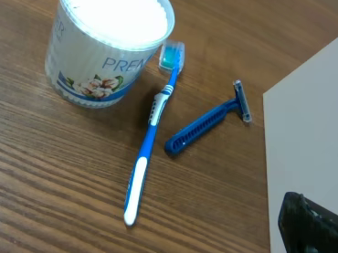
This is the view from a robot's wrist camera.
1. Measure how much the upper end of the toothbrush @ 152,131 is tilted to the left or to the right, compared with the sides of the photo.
right by 17°
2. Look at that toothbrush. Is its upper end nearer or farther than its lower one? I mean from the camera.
farther
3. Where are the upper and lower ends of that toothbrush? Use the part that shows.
179,42 and 123,224
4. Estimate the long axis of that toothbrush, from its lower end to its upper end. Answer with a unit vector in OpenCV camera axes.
[0.21, -0.78, 0.58]
